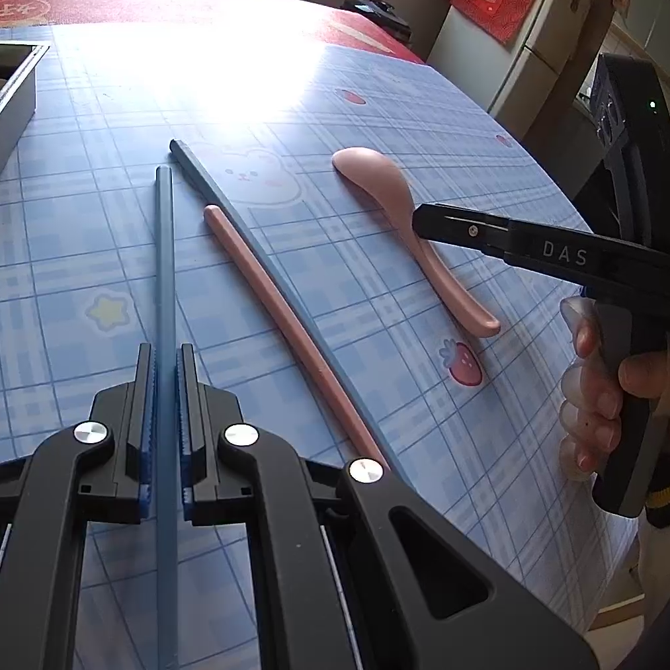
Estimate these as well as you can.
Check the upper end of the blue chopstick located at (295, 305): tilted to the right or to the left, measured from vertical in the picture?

left

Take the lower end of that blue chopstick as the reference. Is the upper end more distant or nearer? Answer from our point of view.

more distant

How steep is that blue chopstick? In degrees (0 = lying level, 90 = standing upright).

0°

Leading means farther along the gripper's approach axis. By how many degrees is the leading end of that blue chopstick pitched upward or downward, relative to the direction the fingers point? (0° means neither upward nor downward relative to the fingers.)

38° up

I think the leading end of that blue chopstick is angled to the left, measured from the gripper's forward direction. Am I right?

yes

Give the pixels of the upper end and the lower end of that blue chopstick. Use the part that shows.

(173, 138) and (403, 478)

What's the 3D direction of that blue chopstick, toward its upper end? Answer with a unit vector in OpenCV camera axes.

(-0.57, -0.81, 0.16)

